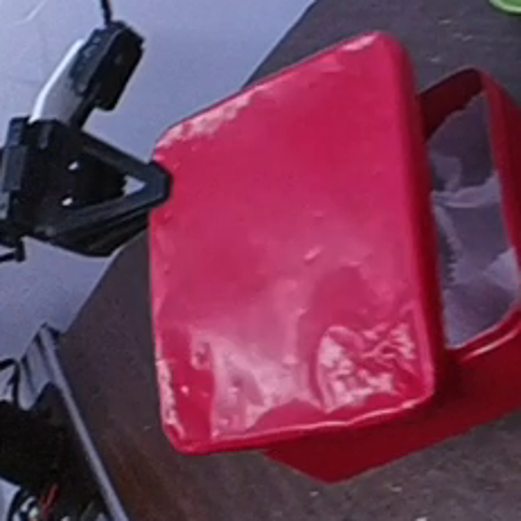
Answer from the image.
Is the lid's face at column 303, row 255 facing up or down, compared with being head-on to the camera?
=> Up
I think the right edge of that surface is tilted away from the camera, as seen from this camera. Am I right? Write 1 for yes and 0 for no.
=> 0
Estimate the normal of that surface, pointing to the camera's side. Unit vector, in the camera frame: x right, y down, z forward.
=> (-0.66, -0.26, -0.71)
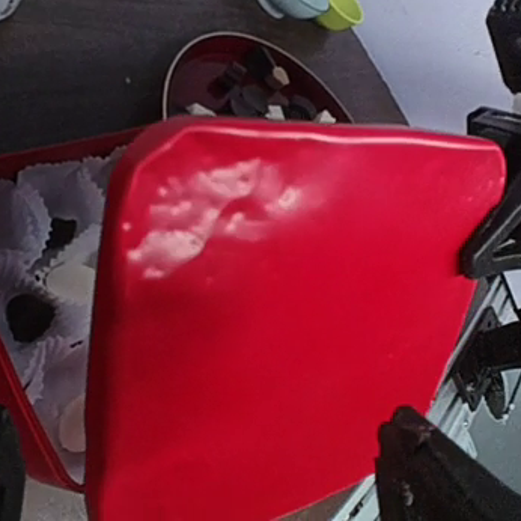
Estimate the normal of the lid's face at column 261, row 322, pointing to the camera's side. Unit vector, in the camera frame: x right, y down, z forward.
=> (0.55, 0.41, -0.73)
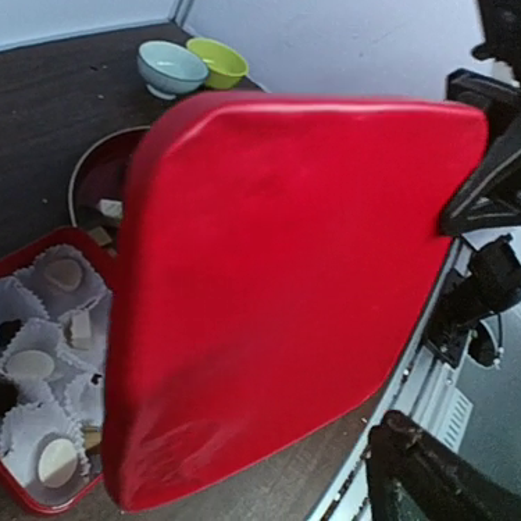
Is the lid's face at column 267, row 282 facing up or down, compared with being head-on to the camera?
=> Down
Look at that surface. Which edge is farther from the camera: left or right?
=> The right edge
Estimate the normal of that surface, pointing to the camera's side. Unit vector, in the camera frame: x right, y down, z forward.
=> (0.61, 0.50, -0.61)
